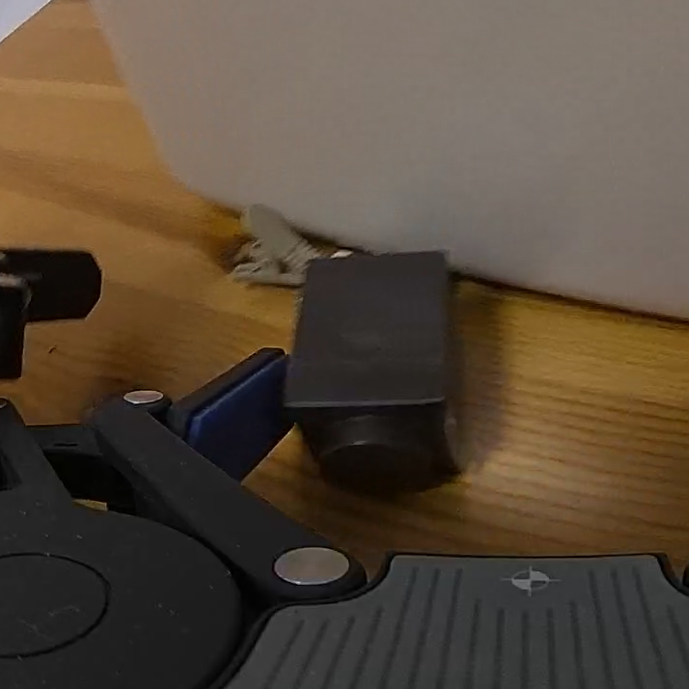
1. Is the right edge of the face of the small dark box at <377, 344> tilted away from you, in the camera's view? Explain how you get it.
Normal (right, down, forward): (-0.19, -0.60, -0.77)
Result: No.
